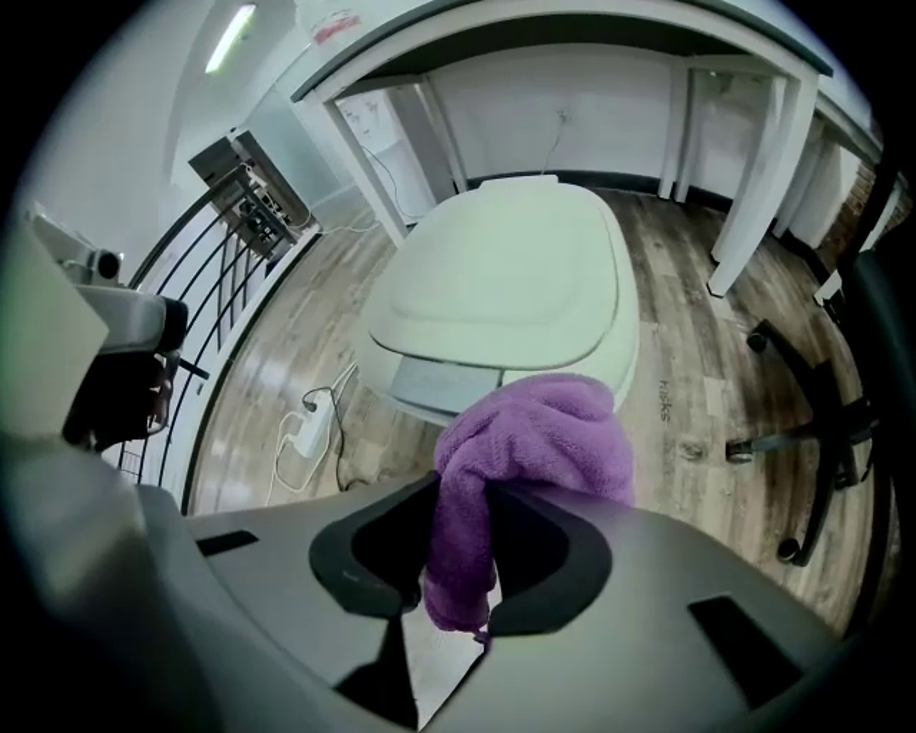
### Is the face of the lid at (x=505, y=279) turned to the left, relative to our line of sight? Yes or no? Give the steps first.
Normal (right, down, forward): x=-0.30, y=-0.43, z=-0.85
Result: Yes.

